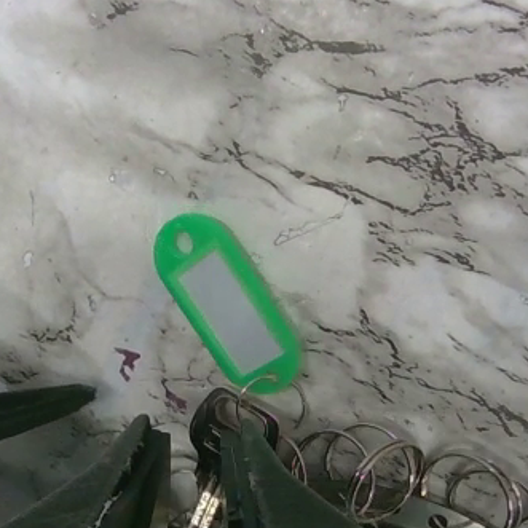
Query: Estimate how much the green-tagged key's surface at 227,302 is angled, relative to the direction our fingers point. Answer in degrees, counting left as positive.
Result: 21
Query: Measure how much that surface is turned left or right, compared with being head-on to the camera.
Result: 19° left
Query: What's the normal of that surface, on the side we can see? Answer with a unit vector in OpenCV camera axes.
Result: [-0.26, 0.20, -0.94]
